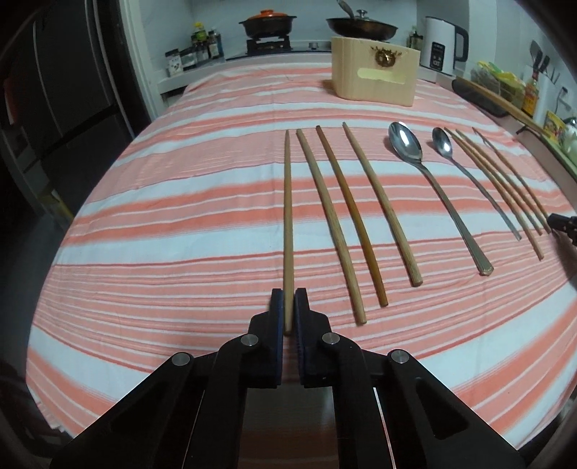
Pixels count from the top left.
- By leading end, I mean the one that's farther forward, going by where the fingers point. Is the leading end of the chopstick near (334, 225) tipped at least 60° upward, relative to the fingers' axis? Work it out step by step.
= Ends: upper (298, 129); lower (363, 323)
Axis, lower to upper (right, down, forward): x=-0.12, y=-0.77, z=0.63
Fingers: x=-0.02, y=-0.25, z=0.97
Result: no
